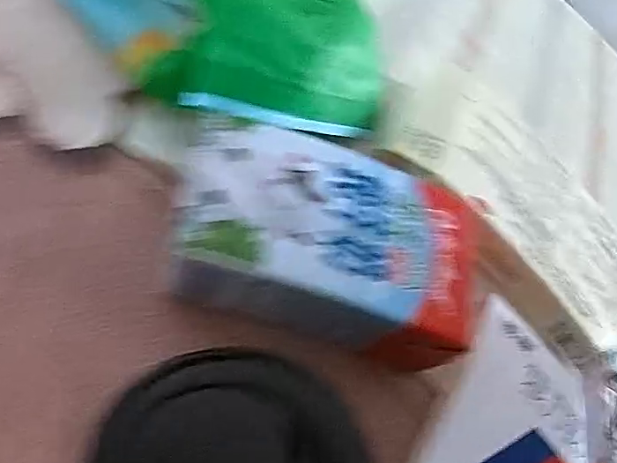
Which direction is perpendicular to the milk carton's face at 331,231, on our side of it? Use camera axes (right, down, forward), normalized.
[0.36, -0.44, -0.82]
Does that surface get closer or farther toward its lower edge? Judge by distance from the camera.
Closer
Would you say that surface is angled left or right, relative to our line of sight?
Right
